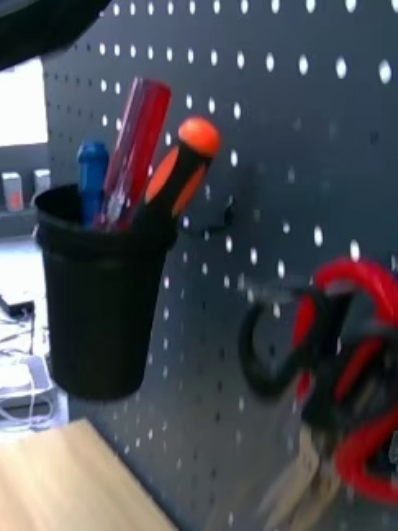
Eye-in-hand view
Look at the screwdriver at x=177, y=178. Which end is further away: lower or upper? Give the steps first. Ends: upper x=210, y=122; lower x=146, y=230
Axis, lower to upper (right, down, forward): [0.51, -0.76, -0.41]
Result: The lower end
